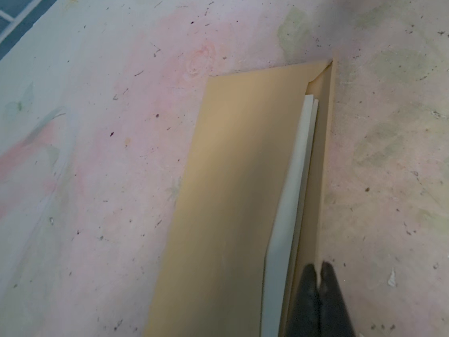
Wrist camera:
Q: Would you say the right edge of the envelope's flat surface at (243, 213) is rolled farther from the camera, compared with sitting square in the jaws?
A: No
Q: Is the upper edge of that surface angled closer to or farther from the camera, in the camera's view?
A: Farther from the camera
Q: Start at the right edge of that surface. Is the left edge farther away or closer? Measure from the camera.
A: Farther away
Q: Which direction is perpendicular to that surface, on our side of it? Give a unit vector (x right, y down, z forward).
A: [-0.62, -0.26, -0.74]
